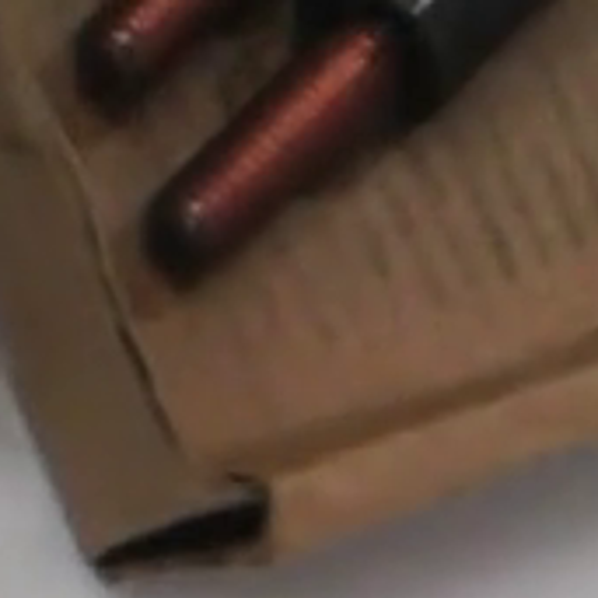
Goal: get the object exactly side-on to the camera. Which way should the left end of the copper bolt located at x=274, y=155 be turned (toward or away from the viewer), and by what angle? Turn it 28° away from the viewer
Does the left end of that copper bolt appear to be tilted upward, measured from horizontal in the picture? No
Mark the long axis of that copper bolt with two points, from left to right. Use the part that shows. x=148, y=255 and x=409, y=48
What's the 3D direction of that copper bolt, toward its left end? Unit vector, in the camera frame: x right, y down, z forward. [-0.70, 0.56, -0.44]
